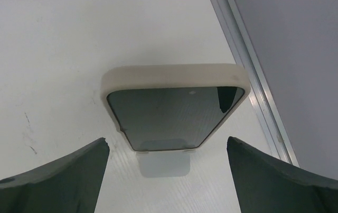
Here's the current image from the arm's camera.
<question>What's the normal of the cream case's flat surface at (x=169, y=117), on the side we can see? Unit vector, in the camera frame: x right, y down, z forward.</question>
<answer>[0.08, 0.92, -0.39]</answer>
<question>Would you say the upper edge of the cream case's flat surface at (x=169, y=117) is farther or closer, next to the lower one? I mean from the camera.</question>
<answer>closer</answer>
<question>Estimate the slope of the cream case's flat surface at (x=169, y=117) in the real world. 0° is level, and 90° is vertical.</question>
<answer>68 degrees</answer>
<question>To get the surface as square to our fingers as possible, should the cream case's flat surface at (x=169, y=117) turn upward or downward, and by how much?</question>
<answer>turn it 20 degrees up</answer>
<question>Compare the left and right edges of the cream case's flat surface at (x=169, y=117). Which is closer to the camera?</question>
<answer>left</answer>
